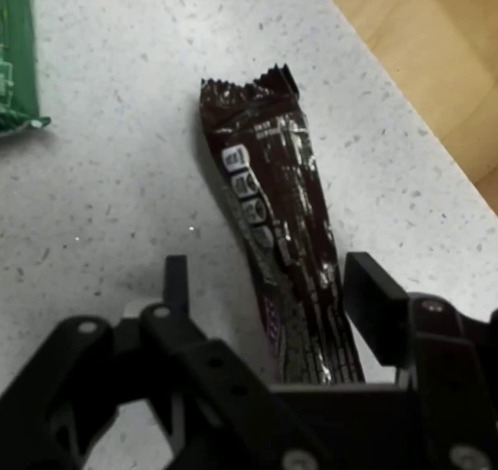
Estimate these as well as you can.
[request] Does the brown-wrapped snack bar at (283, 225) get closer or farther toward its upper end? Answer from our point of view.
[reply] Closer.
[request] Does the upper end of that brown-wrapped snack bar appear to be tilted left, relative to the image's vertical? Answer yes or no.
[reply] Yes.
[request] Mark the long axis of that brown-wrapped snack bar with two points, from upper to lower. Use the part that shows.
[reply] (243, 67) and (323, 387)
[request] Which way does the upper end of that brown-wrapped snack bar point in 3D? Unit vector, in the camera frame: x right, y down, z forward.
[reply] (-0.24, -0.96, -0.16)
